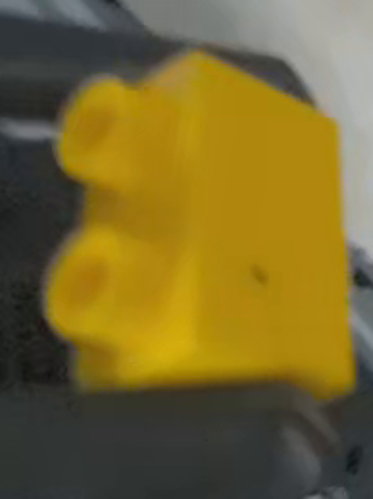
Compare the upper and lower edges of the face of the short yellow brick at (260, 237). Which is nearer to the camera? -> The lower edge.
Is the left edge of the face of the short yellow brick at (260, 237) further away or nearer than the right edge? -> Nearer.
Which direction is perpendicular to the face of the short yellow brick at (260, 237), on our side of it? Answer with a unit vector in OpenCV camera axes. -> [0.57, -0.27, -0.78]
